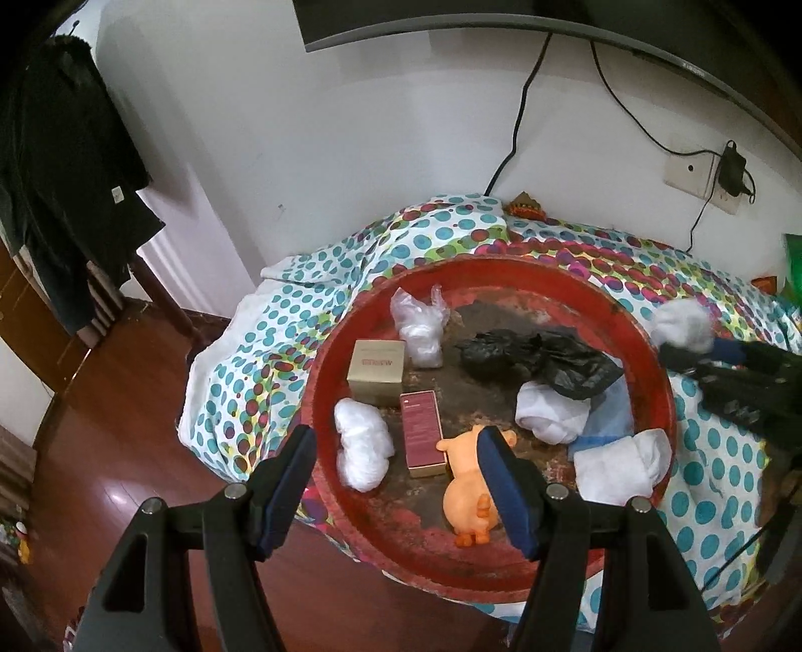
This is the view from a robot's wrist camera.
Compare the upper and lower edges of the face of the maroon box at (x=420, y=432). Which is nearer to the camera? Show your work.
Normal (right, down, forward): (-0.16, -0.64, -0.75)
Result: lower
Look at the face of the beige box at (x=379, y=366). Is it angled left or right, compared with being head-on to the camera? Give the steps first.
Normal (right, down, forward): (-0.11, -0.63, -0.77)
Result: left
